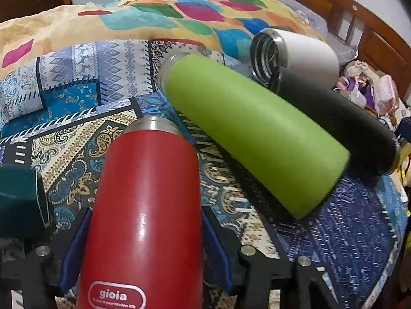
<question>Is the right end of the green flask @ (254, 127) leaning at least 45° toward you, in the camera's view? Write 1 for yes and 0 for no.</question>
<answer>0</answer>
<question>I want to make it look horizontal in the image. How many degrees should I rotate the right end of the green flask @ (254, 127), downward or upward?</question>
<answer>Turn it 39° up</answer>
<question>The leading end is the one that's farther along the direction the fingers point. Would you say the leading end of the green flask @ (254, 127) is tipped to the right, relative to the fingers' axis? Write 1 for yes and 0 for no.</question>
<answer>0</answer>
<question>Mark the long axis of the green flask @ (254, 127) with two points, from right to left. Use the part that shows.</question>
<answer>(326, 196) and (170, 69)</answer>
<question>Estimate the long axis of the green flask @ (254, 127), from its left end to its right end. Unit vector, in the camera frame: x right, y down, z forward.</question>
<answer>(0.67, 0.63, -0.40)</answer>
